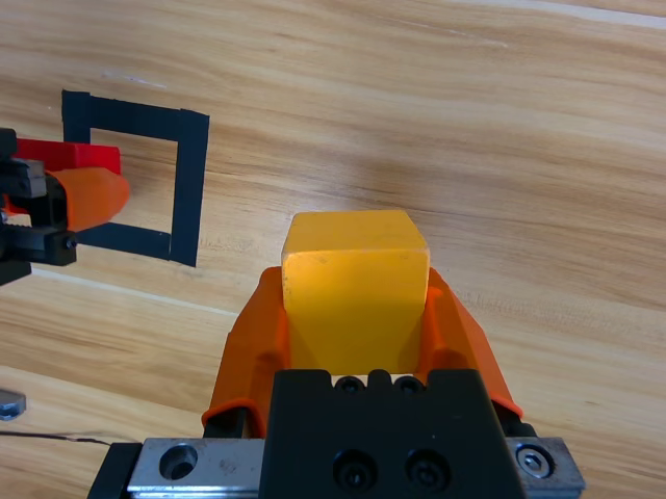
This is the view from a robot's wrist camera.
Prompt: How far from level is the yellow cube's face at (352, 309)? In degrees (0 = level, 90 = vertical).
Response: 11 deg

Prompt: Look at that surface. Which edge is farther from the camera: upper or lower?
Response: The lower edge

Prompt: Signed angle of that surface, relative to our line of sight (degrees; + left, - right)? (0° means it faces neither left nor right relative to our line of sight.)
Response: -3

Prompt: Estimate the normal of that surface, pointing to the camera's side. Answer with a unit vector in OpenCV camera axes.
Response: x=0.01, y=0.37, z=-0.93

